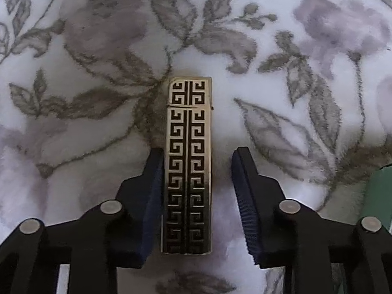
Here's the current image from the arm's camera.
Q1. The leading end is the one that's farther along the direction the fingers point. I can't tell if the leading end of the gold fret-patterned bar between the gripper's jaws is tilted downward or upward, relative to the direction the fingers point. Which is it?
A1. up

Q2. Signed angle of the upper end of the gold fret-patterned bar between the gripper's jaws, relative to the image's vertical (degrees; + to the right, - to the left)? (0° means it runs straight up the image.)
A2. 2

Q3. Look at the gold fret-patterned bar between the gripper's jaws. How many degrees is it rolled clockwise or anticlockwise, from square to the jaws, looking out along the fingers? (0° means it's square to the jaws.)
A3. 2 degrees clockwise

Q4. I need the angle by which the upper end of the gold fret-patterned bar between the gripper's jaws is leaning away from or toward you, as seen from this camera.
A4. 6 degrees away

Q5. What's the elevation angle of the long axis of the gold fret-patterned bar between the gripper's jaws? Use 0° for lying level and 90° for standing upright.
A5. 3 degrees

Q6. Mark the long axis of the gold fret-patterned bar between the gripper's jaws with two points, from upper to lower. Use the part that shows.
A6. 191,76 and 184,253

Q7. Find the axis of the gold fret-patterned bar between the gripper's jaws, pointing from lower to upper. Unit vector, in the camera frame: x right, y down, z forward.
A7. x=0.04, y=-0.99, z=0.16

